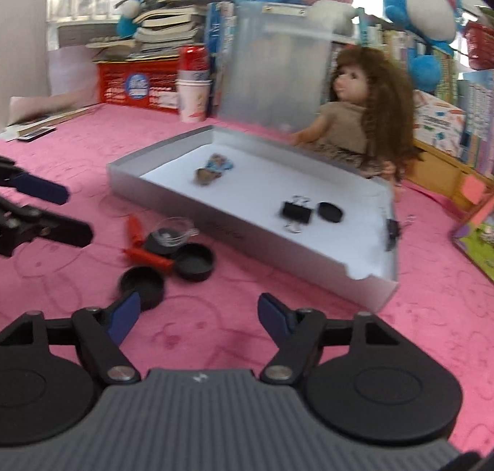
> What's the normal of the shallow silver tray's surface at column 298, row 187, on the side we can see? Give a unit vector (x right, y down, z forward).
x=0.15, y=-0.78, z=-0.61
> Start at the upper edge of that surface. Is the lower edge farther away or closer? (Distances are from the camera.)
closer
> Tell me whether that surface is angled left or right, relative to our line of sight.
right
